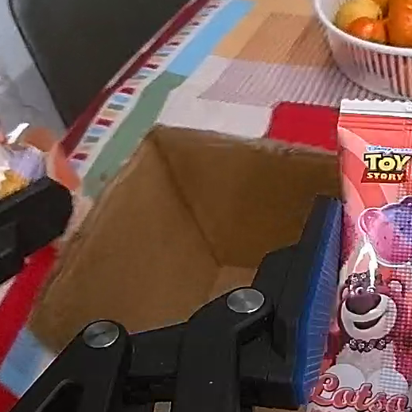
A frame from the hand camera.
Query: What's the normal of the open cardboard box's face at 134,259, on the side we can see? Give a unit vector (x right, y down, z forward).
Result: (0.85, 0.15, -0.50)
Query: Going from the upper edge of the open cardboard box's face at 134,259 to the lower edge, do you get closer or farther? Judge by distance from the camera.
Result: Farther
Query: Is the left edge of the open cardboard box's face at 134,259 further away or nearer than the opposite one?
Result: Nearer
